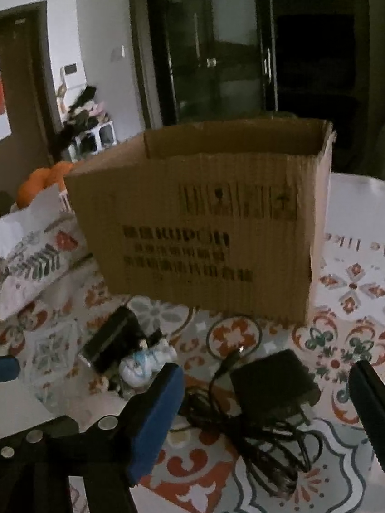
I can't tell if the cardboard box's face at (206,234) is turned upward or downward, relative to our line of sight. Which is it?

downward

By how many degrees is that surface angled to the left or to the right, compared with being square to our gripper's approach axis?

17° to the left

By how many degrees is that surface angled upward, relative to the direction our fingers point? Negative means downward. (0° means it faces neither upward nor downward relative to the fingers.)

-31

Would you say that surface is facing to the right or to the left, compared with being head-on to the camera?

to the left

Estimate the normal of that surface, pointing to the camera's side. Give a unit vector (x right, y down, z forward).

[-0.43, 0.61, -0.67]

